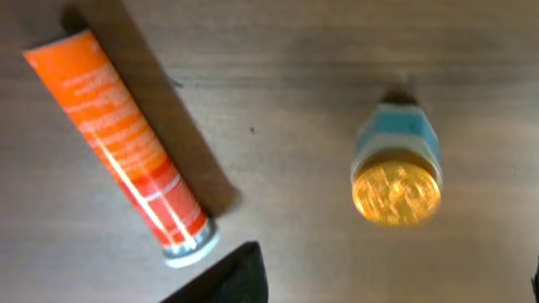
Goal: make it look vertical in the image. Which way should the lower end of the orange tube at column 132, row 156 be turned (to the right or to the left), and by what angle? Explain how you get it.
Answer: Ends: lower column 200, row 258; upper column 55, row 40
Result: Turn it to the left by 34 deg.
